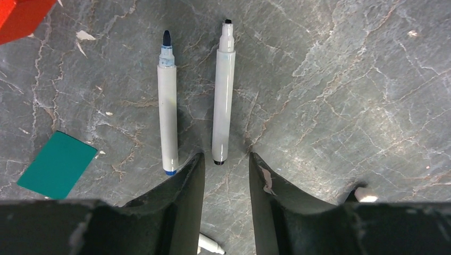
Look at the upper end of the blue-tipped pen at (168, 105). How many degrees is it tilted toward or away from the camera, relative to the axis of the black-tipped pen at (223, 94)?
0°
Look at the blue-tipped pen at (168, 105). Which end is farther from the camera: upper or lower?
lower
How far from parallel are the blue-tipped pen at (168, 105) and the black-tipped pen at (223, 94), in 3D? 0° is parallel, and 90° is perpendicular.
3°
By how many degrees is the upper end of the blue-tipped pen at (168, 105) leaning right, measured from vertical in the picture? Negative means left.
-2
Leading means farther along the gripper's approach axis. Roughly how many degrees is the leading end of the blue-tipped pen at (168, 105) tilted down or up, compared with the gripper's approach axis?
74° up
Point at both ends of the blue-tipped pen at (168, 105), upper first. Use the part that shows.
(165, 30) and (170, 175)
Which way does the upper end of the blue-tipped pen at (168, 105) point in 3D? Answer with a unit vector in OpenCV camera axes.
(0.11, -0.82, -0.56)
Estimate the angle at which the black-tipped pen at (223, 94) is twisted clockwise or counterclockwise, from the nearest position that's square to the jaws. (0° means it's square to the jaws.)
4° clockwise
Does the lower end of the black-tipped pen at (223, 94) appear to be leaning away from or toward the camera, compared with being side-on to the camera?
away
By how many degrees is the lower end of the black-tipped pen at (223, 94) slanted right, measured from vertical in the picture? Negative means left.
-3
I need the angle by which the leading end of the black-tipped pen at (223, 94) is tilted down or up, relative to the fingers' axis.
74° up
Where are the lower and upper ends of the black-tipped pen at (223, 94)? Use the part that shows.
(219, 164) and (227, 19)
